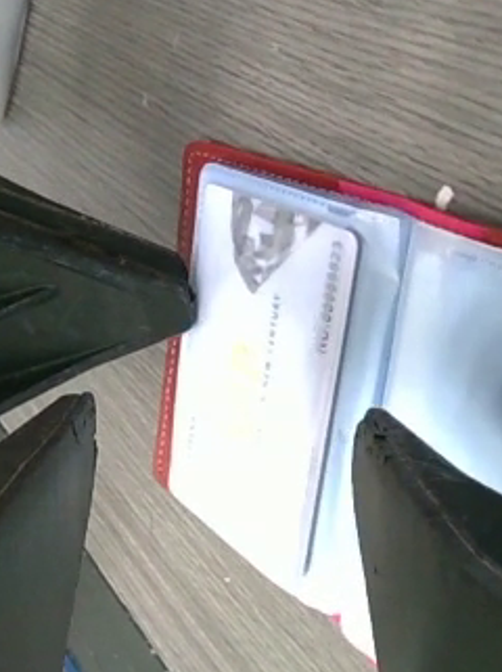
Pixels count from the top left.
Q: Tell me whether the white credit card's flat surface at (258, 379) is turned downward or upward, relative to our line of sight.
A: down
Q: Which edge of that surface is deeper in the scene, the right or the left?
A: left
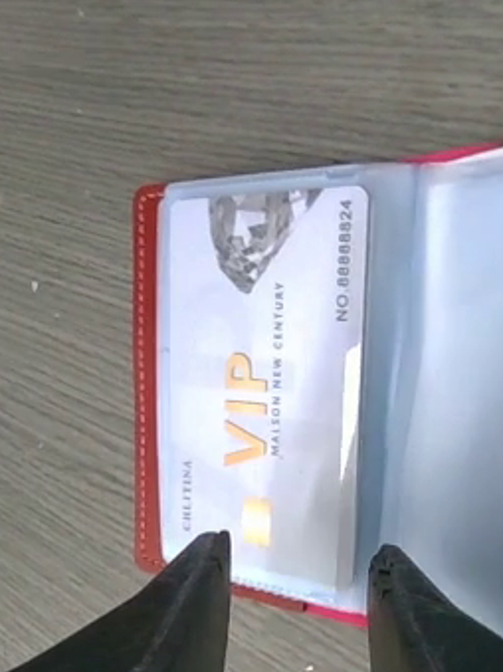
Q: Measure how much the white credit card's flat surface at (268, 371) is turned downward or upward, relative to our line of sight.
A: 3 degrees down
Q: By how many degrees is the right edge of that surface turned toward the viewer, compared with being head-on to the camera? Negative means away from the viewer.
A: 37
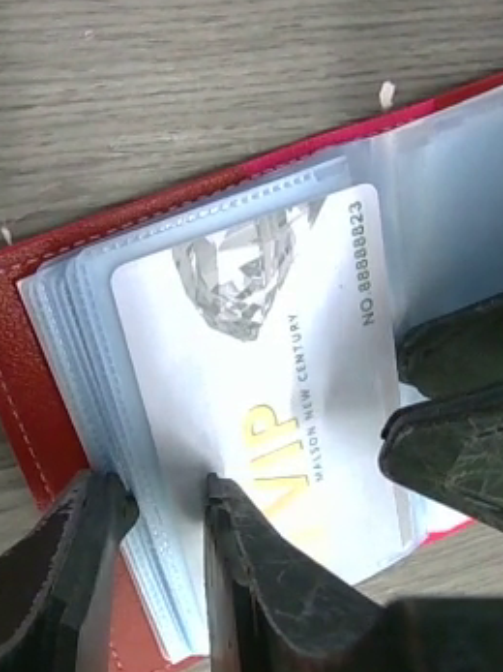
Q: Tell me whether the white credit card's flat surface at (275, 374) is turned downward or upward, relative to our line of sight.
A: down
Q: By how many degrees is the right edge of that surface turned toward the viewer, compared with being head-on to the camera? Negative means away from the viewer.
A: -30
